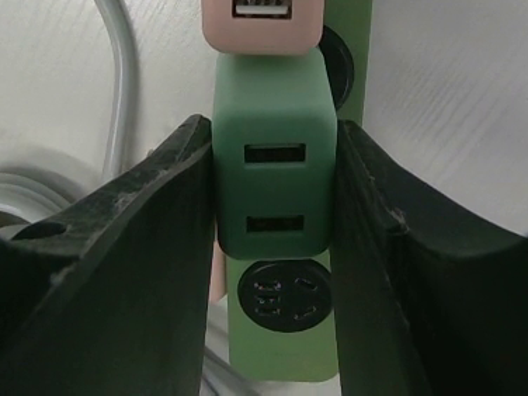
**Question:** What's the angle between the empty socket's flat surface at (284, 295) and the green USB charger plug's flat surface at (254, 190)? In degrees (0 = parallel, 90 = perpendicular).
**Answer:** 3°

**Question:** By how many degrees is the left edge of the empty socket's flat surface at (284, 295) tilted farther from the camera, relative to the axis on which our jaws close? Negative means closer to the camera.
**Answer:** 1

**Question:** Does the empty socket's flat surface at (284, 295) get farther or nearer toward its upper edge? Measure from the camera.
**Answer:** nearer

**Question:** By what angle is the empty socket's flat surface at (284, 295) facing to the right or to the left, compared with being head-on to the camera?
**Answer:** left by 1°

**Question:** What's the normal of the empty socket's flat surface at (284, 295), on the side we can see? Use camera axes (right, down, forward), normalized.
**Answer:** [-0.04, 0.58, -0.81]

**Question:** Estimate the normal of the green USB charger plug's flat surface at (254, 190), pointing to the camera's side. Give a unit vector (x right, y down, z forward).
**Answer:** [0.01, 0.58, -0.82]

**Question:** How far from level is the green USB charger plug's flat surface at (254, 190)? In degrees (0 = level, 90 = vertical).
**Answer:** 4°

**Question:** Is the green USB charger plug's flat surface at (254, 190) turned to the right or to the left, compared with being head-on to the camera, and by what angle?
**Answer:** 0°

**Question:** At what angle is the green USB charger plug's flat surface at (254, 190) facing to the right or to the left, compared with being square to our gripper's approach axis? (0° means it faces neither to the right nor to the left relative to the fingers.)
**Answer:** right by 3°

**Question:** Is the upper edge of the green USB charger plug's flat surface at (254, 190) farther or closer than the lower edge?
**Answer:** closer

